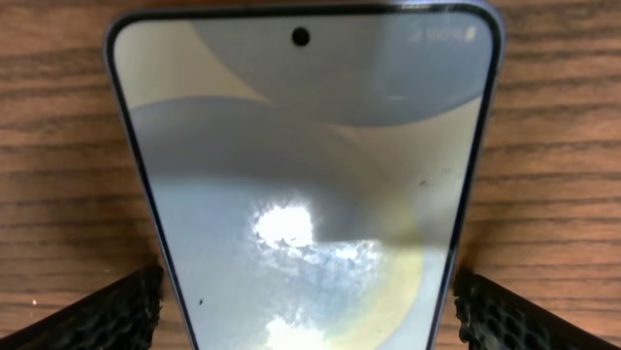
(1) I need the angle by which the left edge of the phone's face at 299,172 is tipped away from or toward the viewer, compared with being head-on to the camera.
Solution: 2° away from the viewer
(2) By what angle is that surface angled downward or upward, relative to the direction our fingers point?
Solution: 1° downward
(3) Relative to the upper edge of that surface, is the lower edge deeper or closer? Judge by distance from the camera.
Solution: deeper
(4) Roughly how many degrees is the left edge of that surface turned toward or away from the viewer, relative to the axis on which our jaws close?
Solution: 0°
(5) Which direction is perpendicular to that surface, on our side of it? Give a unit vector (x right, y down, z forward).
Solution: x=0.00, y=0.45, z=-0.89
